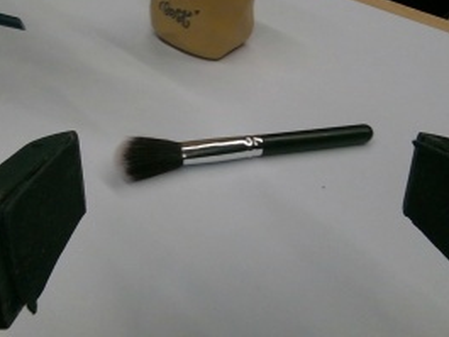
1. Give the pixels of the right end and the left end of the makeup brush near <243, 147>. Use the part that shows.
<372, 133> and <121, 160>
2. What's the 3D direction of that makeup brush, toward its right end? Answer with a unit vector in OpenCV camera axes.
[0.96, -0.12, 0.27]
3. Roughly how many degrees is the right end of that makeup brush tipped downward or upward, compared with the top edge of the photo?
6° up
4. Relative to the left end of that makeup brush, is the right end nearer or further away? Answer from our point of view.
further away
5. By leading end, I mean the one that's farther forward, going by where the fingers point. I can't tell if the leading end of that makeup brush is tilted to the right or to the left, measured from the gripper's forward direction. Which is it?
right
